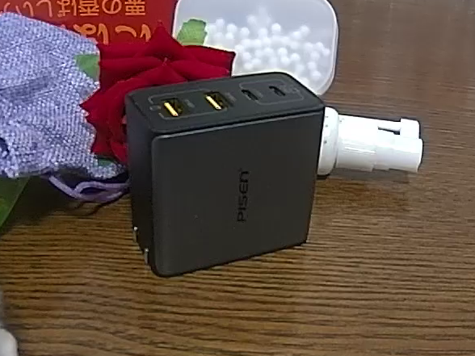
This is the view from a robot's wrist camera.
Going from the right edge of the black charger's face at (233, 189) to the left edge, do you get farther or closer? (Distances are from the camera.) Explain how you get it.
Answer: Normal (right, down, forward): [0.40, 0.48, -0.78]
Result: Closer.
